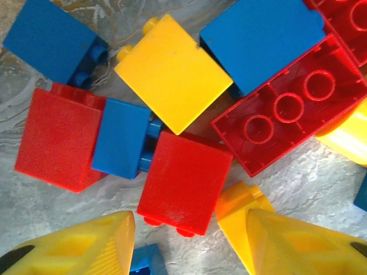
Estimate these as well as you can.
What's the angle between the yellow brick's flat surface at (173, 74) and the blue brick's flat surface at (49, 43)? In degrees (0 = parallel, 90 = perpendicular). 2 degrees
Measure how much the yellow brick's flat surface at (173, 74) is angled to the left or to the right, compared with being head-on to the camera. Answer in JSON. {"direction": "left", "degrees": 7}
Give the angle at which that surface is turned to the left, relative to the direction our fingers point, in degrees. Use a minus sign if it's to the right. 3
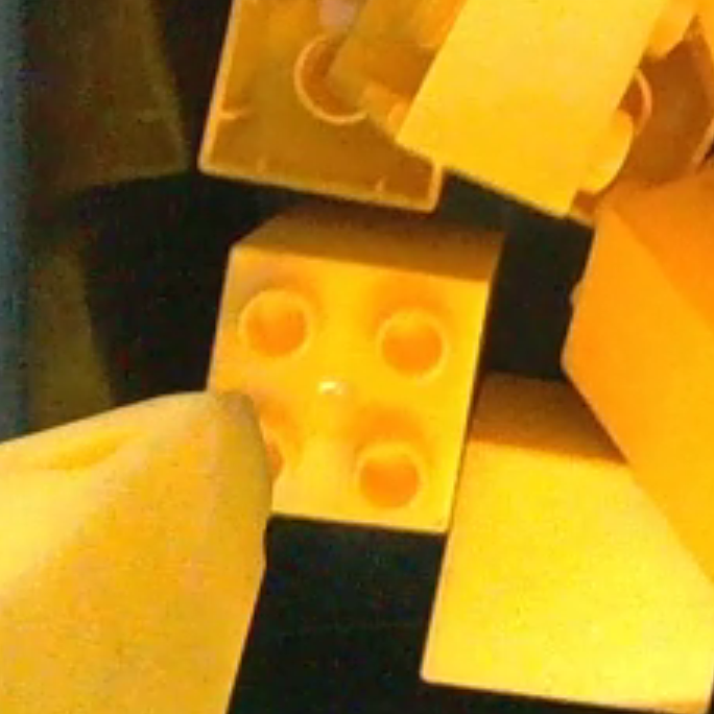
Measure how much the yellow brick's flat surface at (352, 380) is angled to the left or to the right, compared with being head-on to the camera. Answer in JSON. {"direction": "left", "degrees": 9}
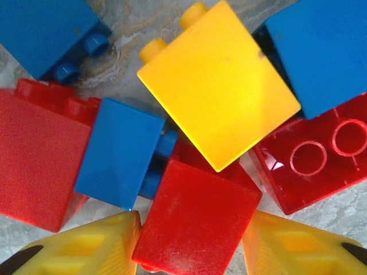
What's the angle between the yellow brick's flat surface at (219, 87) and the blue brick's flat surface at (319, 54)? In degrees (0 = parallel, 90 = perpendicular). 3 degrees
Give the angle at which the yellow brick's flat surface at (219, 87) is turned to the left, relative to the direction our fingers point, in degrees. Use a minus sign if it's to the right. -1
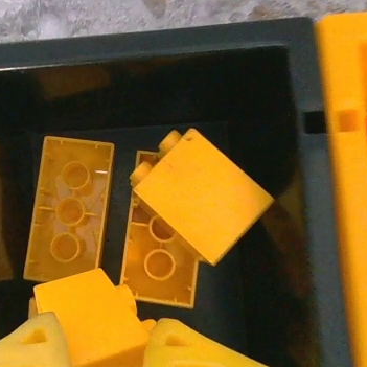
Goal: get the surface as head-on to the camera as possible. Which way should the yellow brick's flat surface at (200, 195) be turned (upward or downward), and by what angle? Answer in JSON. {"turn": "down", "degrees": 6}
